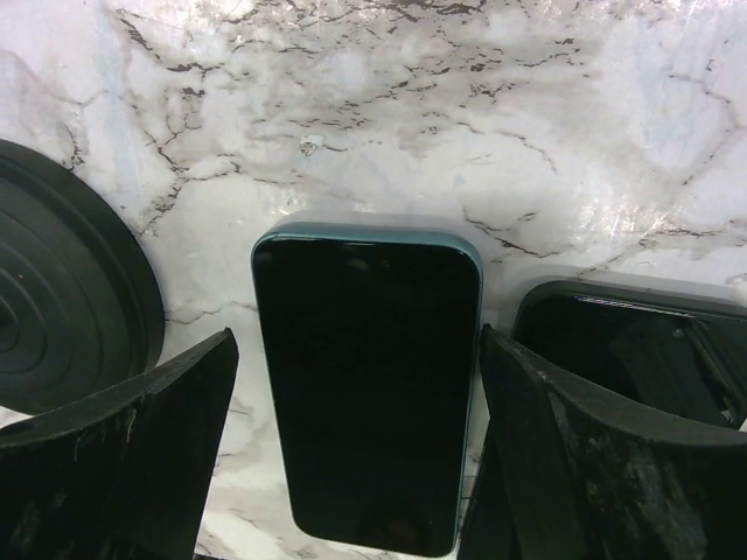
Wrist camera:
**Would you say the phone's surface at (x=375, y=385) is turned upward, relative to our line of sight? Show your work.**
Normal (right, down, forward): [-0.17, 0.45, -0.88]
Result: no

